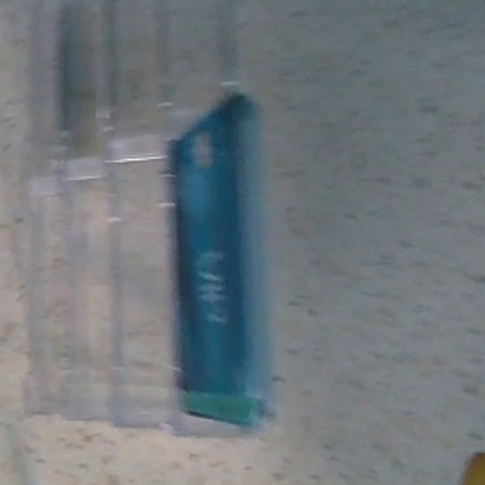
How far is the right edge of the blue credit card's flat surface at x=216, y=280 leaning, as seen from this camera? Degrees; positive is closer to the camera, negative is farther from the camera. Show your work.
Normal (right, down, forward): [-0.78, -0.07, -0.63]
Result: 53

